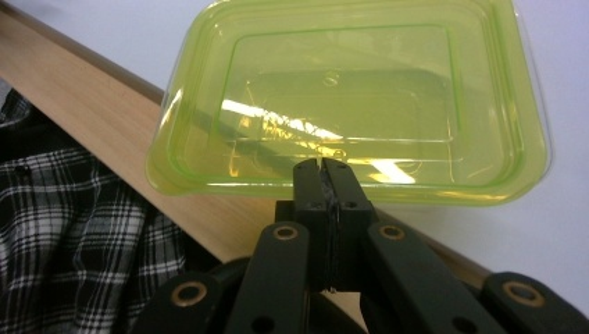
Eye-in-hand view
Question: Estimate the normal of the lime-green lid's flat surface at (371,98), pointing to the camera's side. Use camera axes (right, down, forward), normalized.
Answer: x=-0.14, y=-0.32, z=-0.94

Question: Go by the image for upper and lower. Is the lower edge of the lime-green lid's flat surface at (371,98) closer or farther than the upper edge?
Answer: Closer.

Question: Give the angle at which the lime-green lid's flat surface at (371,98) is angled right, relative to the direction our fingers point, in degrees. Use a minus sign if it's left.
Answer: -11

